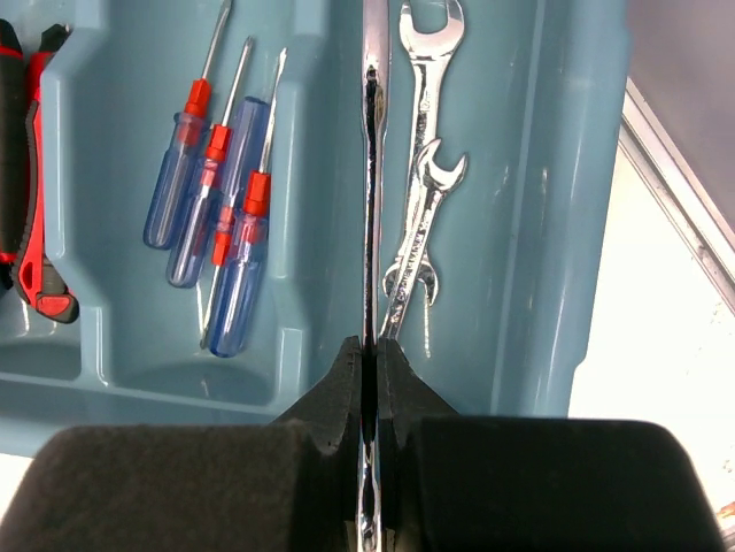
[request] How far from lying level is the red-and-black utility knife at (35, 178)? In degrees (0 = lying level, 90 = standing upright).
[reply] 7 degrees
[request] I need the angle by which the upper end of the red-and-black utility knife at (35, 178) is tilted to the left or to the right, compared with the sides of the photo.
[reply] 0 degrees
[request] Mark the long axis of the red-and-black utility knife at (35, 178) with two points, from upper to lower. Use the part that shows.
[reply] (35, 17) and (33, 324)
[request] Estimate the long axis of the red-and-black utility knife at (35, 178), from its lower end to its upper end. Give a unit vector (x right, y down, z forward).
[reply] (0.01, -1.00, 0.00)
